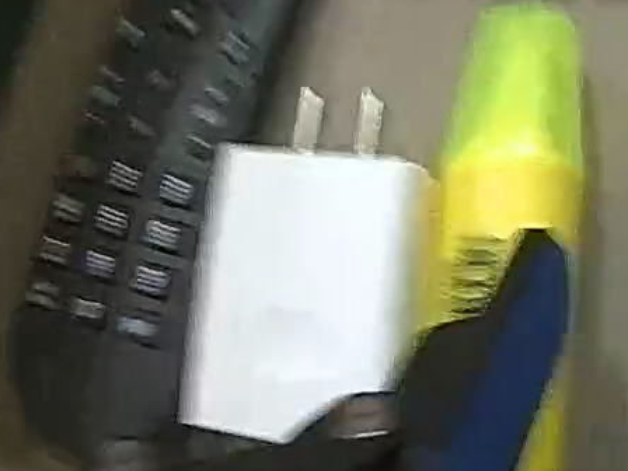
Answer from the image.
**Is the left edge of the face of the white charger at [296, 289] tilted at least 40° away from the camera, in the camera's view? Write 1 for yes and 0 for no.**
0

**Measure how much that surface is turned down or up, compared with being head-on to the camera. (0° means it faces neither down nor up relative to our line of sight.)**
up by 12°

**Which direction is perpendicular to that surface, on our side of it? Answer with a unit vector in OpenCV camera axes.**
[-0.40, -0.26, -0.88]

